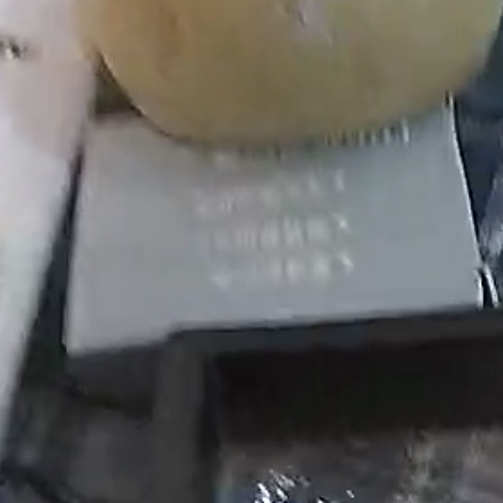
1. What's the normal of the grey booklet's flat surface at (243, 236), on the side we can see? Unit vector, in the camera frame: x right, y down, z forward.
[-0.19, -0.54, -0.82]
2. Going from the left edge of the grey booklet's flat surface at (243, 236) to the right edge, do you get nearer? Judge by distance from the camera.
Yes
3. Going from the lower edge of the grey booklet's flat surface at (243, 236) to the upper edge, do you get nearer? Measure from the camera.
No
